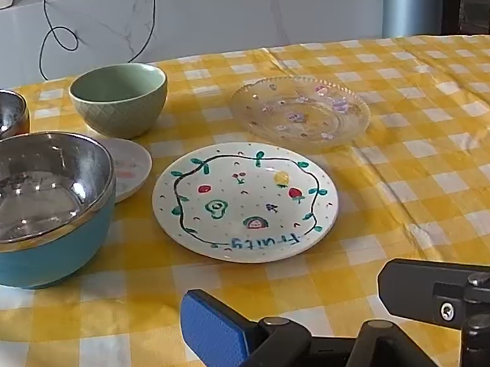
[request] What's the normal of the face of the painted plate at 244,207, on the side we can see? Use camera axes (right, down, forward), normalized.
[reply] [0.02, -0.81, -0.59]
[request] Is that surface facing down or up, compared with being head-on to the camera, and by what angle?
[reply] 51 degrees up
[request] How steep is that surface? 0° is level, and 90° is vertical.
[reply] 0 degrees
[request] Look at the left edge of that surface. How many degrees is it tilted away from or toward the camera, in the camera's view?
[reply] 3 degrees toward
